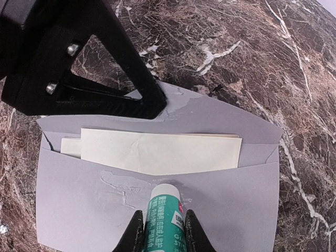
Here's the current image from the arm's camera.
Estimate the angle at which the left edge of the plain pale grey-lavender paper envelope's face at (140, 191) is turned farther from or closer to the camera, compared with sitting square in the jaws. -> 0°
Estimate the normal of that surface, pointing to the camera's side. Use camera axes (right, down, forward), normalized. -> x=0.01, y=-0.26, z=-0.96
